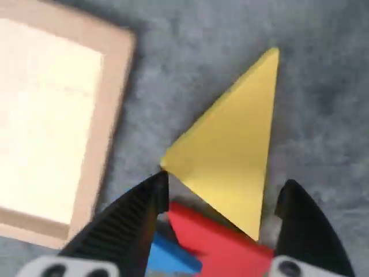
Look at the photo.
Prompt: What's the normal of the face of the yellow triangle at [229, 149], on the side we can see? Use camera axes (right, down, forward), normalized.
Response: [-0.08, 0.43, -0.90]

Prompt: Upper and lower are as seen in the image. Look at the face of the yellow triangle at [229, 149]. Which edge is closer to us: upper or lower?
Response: upper

